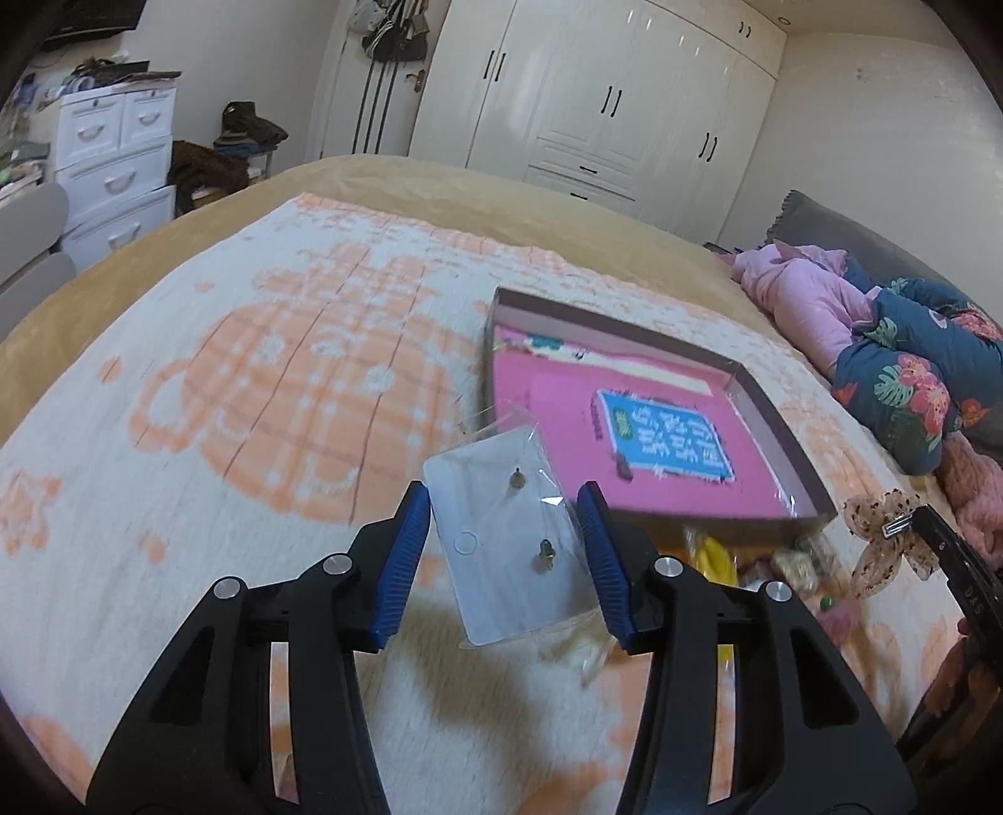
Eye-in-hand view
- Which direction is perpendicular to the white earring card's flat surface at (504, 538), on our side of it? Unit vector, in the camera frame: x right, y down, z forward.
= x=-0.33, y=-0.42, z=-0.85
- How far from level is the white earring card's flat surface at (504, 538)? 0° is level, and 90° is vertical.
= 42 degrees.
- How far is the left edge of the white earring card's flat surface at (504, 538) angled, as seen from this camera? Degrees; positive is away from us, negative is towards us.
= 19
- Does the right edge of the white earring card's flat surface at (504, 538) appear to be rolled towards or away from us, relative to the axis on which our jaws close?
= Towards us.
